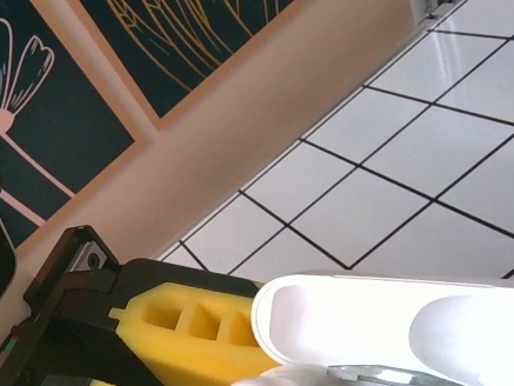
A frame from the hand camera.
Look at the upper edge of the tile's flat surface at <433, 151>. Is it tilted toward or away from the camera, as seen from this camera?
Away from the camera
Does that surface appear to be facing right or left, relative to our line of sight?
Left
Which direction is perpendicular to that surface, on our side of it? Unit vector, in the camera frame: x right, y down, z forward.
x=-0.41, y=-0.68, z=-0.61
